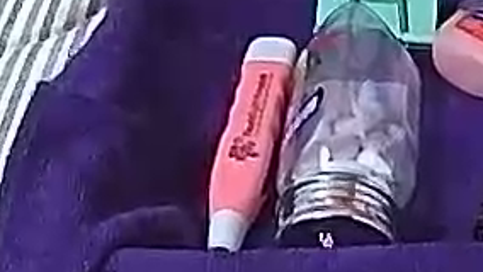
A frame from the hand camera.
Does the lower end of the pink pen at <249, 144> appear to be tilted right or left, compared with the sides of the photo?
left

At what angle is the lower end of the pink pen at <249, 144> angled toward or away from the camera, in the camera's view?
45 degrees toward the camera

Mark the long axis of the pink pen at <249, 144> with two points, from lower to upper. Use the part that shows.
<224, 251> and <276, 36>

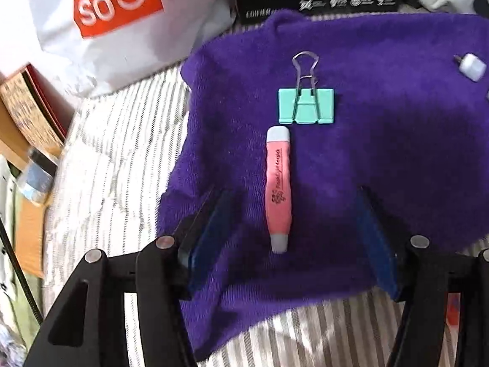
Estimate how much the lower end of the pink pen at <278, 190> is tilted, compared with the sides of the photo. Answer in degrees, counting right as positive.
1

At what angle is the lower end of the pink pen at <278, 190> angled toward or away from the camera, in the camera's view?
21 degrees toward the camera

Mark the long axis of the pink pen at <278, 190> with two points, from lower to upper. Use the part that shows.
<279, 253> and <277, 126>

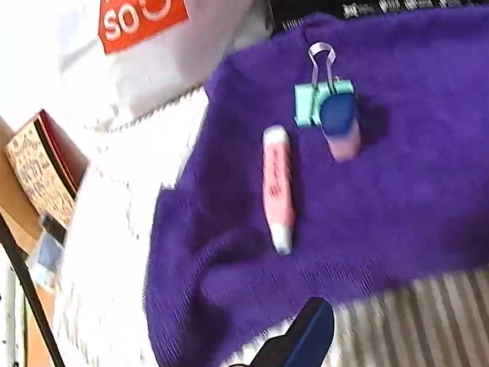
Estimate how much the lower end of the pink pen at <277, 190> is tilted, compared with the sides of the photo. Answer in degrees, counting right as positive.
4

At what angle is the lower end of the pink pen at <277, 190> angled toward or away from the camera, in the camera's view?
39 degrees toward the camera

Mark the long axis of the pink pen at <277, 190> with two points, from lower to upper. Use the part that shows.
<284, 254> and <275, 126>

